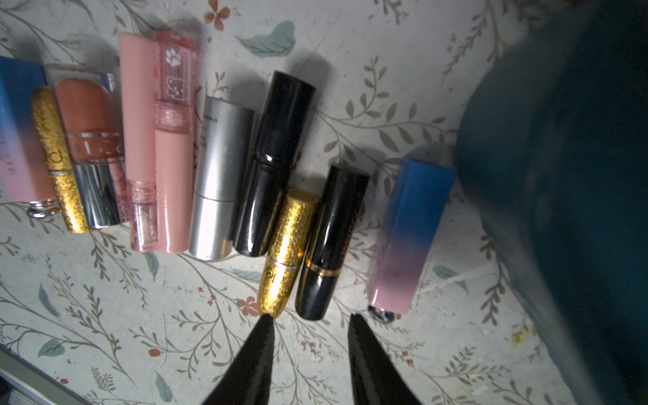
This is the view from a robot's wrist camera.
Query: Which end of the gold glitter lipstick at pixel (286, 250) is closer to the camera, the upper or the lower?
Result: upper
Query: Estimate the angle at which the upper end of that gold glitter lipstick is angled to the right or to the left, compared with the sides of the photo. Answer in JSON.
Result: {"direction": "right", "degrees": 17}
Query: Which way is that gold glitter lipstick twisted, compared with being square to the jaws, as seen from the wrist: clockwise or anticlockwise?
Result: clockwise
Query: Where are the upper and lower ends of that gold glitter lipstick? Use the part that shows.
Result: (304, 191) and (266, 316)
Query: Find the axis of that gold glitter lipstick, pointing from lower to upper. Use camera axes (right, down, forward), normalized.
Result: [0.32, -0.91, -0.27]
